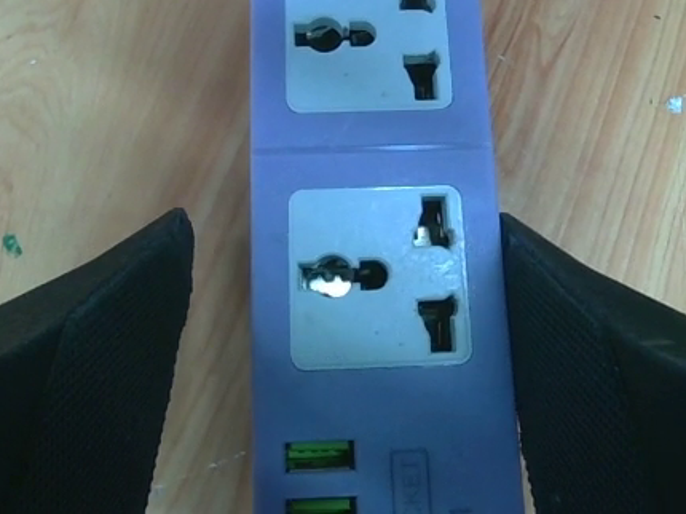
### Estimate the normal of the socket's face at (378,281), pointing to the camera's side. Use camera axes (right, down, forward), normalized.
[0.04, -0.09, -1.00]

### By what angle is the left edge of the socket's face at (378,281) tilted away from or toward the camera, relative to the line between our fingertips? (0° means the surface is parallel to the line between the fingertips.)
2 deg toward the camera

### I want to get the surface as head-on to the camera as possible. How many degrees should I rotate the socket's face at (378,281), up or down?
Turn it 3 deg down

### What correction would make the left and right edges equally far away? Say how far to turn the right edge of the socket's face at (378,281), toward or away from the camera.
Turn it 5 deg toward the camera

